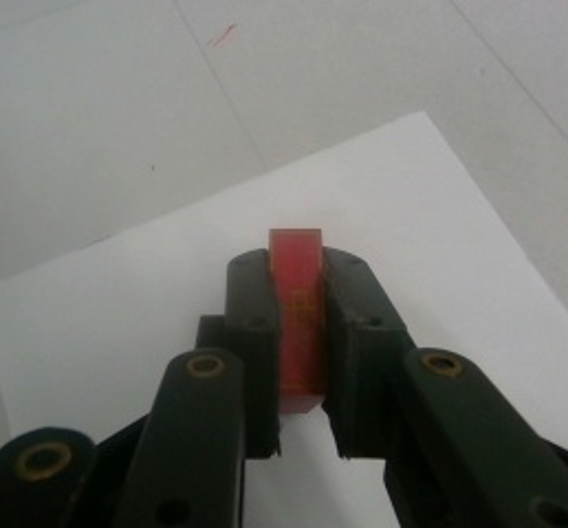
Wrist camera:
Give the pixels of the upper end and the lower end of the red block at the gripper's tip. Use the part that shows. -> (294, 229) and (306, 412)
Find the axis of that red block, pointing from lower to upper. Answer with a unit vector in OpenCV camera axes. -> (-0.05, -0.92, 0.39)
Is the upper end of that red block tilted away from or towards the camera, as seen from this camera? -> away
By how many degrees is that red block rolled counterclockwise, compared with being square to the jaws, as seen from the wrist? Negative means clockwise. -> 2
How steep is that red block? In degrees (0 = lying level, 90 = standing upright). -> 2 deg
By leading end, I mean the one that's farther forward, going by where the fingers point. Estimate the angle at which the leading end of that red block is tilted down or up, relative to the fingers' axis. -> up by 49 deg
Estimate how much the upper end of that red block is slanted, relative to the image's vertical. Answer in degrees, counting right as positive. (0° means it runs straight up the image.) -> -4
